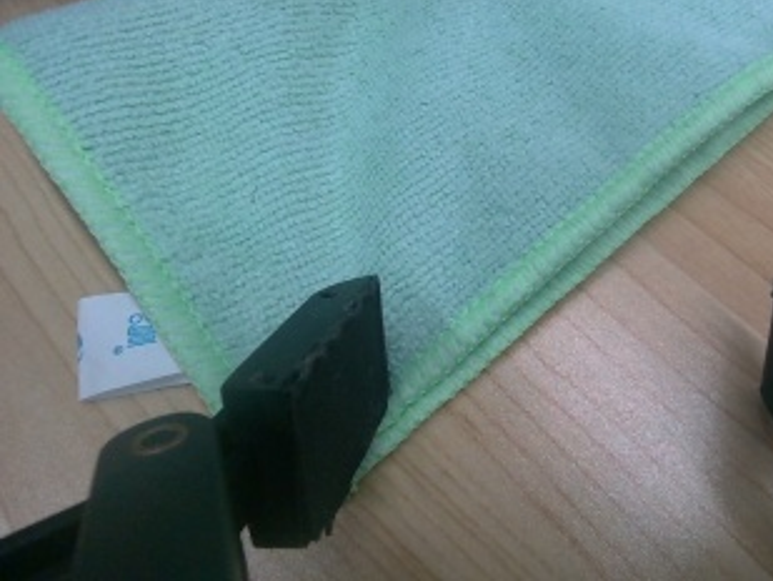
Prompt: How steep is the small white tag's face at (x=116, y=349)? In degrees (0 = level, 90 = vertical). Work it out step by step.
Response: Normal (right, down, forward): x=-0.27, y=-0.37, z=-0.89
Up: x=-0.24, y=-0.41, z=-0.88
Result: 3°

